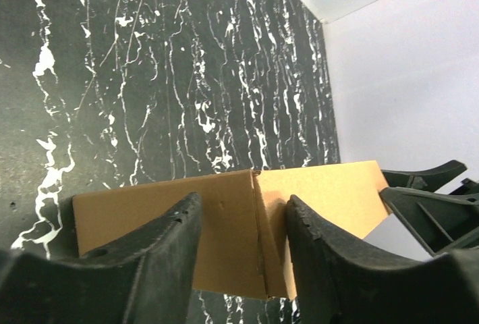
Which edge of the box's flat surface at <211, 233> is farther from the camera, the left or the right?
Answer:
Left.
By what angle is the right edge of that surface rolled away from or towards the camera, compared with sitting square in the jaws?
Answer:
35 degrees towards.
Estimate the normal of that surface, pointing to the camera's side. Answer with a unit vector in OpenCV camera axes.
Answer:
(-0.60, -0.05, -0.80)
